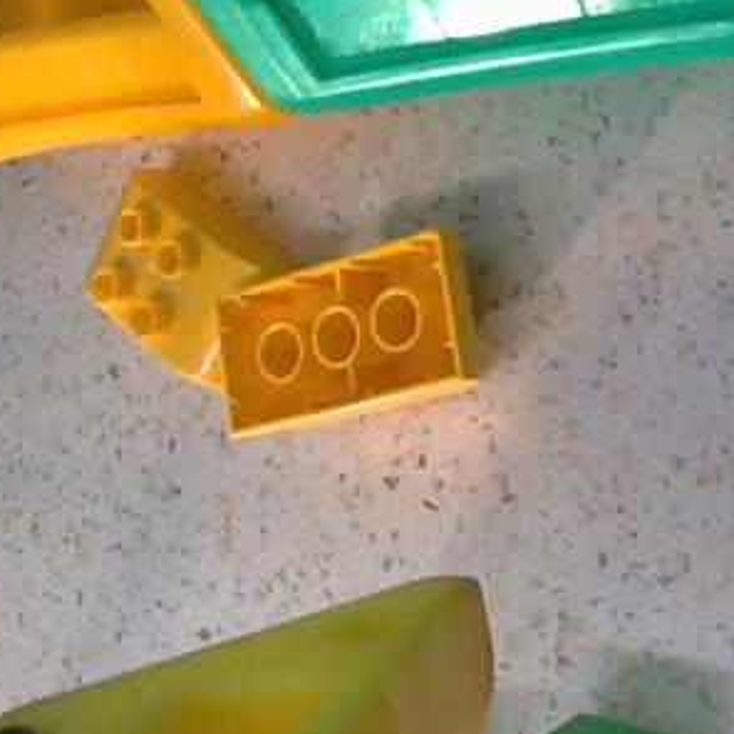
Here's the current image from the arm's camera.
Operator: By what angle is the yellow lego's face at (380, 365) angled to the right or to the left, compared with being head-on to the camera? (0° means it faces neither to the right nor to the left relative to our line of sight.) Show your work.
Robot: Normal (right, down, forward): (-0.66, 0.05, -0.75)
Result: 41 degrees left.
